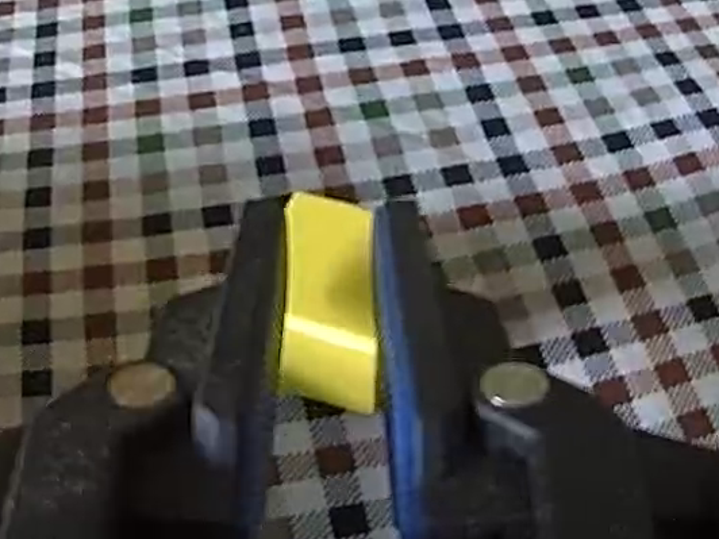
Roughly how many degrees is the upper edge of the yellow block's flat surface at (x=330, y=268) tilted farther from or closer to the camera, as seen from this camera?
farther from the camera by 34°
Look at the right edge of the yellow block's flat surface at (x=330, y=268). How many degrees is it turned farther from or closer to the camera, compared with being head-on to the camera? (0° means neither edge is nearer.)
farther from the camera by 1°
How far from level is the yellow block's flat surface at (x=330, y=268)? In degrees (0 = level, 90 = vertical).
3°
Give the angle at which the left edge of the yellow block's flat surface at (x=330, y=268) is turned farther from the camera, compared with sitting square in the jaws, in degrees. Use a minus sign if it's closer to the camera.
0
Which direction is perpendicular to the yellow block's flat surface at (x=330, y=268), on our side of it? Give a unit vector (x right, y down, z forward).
x=0.04, y=-0.55, z=-0.83
